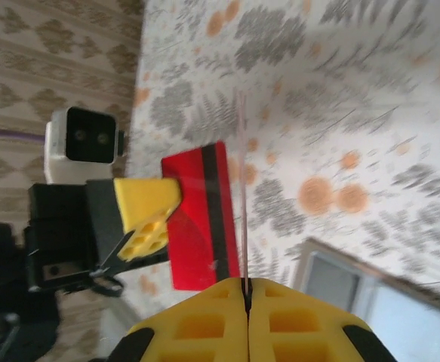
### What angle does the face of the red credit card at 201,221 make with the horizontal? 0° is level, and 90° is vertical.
16 degrees

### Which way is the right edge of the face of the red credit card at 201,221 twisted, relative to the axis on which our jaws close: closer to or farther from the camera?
closer

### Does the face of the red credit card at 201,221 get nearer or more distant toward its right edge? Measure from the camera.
nearer

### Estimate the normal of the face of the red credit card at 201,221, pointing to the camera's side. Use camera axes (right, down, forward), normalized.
[-0.57, -0.04, -0.82]

